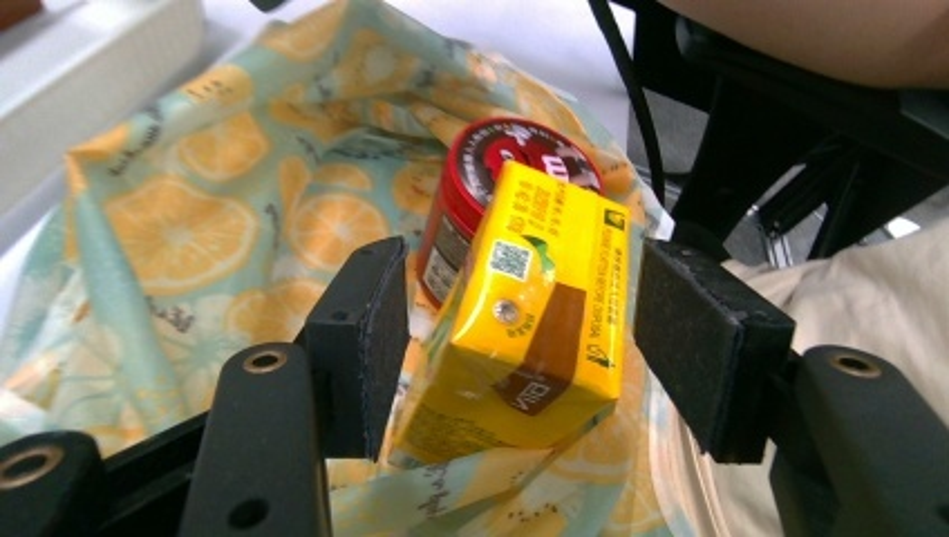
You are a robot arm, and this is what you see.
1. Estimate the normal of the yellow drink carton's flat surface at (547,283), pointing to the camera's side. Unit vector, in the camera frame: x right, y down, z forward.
[0.28, -0.54, -0.79]
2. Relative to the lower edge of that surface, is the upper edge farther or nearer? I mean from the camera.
farther
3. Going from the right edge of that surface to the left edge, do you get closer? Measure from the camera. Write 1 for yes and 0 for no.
1
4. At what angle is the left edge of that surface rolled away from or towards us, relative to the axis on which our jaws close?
16° towards us
